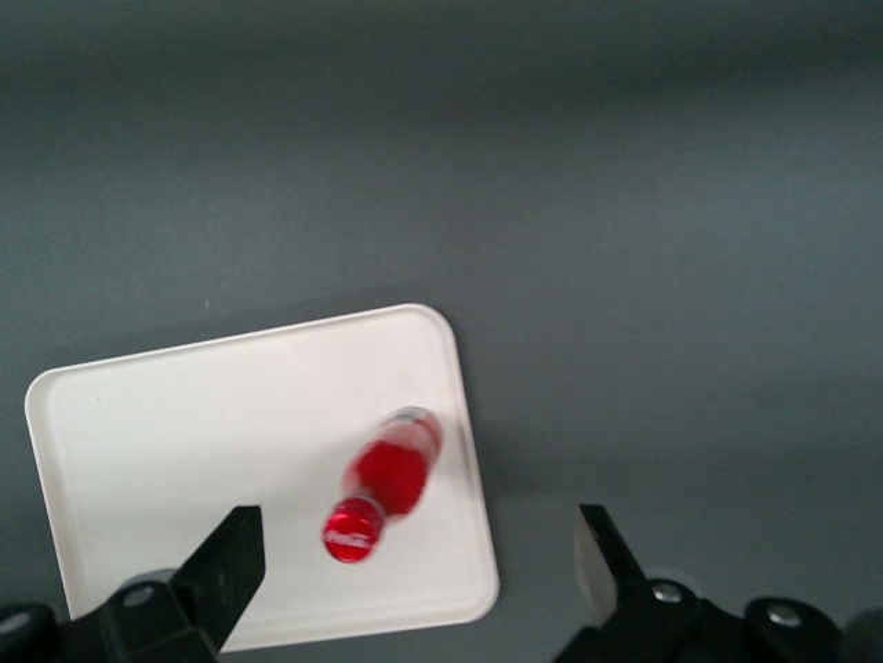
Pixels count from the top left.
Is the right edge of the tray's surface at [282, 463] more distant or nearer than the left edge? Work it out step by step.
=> Normal (right, down, forward): (-0.08, 0.06, -0.99)
Result: Nearer
